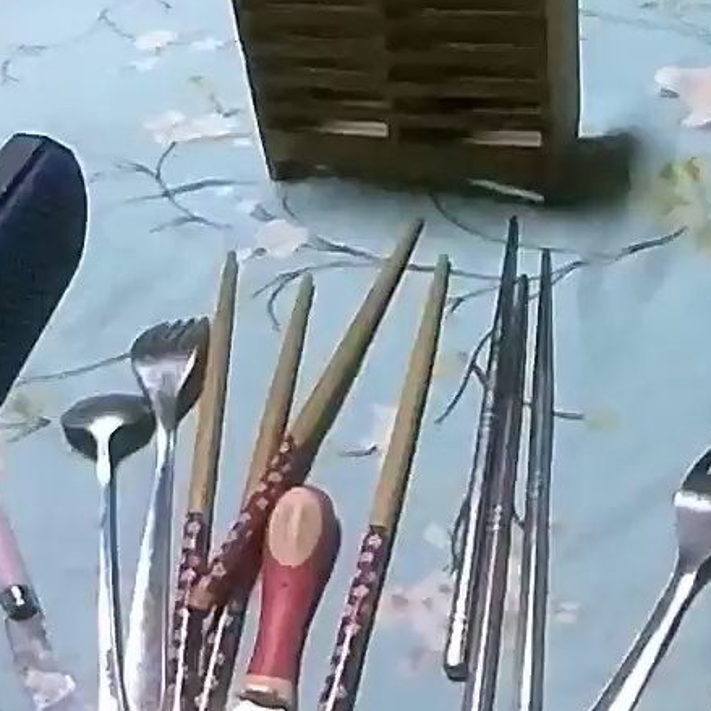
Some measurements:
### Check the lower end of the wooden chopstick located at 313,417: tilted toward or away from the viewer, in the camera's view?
toward the viewer

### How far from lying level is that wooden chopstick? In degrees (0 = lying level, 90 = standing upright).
2 degrees

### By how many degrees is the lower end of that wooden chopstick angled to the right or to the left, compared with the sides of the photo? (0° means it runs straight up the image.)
29 degrees to the left

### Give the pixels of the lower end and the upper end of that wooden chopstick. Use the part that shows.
203,609 and 422,219

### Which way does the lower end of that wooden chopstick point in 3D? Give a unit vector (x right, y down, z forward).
[-0.34, 0.65, -0.68]

